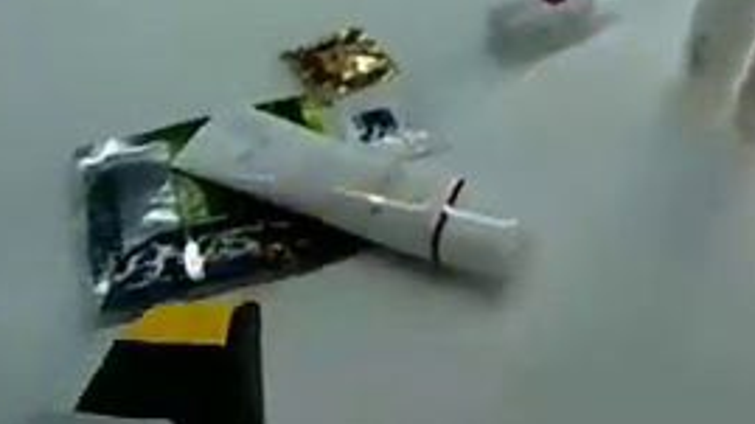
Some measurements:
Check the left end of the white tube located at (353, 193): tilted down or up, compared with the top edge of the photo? Up
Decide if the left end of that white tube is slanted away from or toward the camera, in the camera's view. Away
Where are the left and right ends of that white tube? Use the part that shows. (188, 121) and (524, 251)
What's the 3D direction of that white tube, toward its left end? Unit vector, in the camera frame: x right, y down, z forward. [-0.88, -0.31, 0.37]
